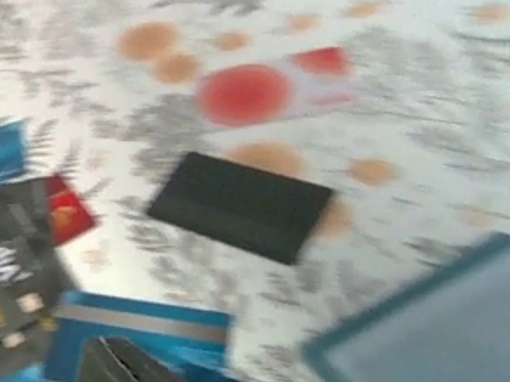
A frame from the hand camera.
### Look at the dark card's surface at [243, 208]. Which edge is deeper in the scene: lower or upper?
The upper edge

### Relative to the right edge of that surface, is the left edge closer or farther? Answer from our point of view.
Farther

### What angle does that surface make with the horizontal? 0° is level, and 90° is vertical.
0 deg

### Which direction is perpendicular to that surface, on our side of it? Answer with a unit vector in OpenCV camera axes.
[-0.10, -0.64, -0.76]

